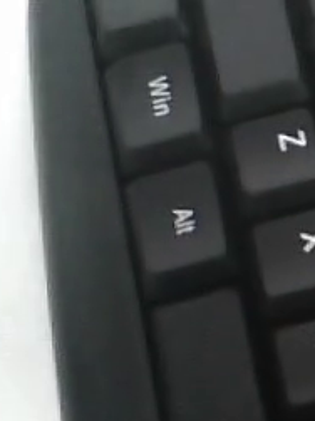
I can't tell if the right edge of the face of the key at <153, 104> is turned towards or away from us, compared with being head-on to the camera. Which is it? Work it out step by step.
Normal (right, down, forward): (-0.49, -0.34, -0.80)
Result: towards us
